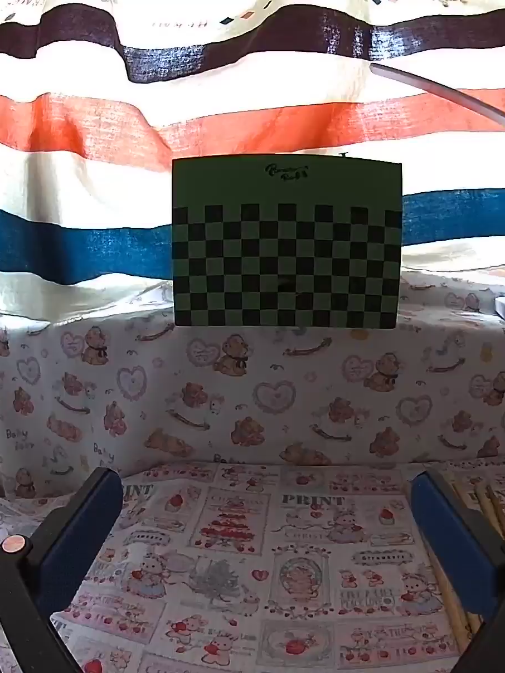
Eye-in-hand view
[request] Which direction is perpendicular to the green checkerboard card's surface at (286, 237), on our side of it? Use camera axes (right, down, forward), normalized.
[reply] x=-0.07, y=0.27, z=-0.96
